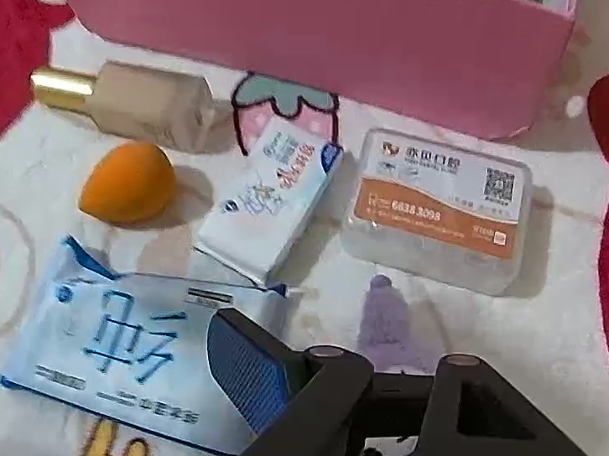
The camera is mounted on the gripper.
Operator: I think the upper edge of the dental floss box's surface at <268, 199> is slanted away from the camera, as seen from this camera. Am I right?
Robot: Yes.
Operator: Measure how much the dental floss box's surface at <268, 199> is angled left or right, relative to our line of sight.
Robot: Left by 5 deg.
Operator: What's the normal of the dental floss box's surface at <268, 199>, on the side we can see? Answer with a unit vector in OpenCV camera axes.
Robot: x=-0.03, y=-0.38, z=-0.92
